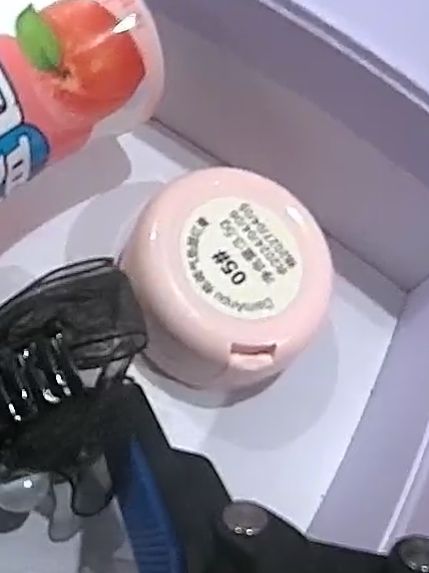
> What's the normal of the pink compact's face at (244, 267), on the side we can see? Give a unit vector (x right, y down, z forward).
x=0.32, y=-0.39, z=-0.86
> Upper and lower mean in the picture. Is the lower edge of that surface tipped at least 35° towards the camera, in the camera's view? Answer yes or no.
No
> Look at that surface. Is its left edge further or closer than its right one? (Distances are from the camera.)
Closer
